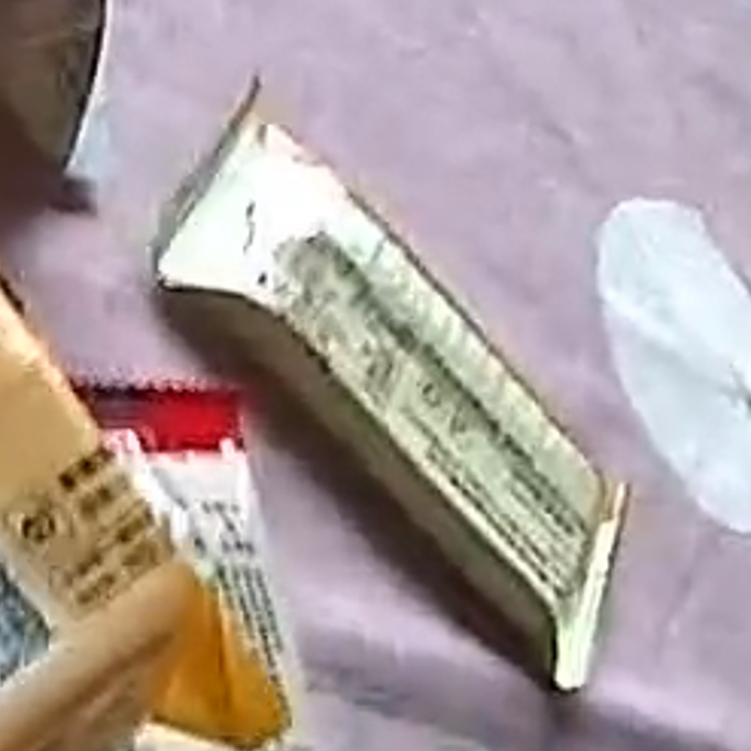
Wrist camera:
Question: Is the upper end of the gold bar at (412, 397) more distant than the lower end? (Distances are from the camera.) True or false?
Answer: false

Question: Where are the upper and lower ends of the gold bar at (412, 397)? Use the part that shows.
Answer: (184, 157) and (629, 646)

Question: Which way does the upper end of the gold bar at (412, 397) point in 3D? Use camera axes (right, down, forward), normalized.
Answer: (-0.67, -0.70, -0.26)

